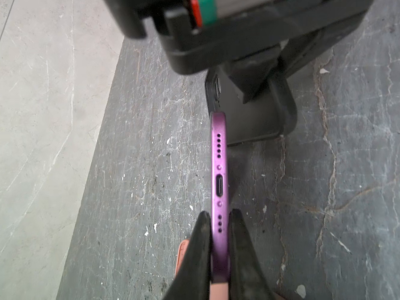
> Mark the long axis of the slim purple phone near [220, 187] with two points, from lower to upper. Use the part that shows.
[220, 282] and [219, 112]
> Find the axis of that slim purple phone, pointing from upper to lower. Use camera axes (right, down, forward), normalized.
x=-0.03, y=0.95, z=-0.31
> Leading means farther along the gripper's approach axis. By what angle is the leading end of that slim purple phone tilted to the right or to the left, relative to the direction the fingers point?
0 degrees
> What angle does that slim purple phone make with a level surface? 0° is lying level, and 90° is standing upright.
6 degrees
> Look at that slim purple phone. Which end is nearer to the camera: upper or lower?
the lower end
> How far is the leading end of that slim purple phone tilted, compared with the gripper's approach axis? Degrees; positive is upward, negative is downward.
35
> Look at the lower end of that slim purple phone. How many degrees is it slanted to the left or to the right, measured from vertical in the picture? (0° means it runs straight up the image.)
0 degrees
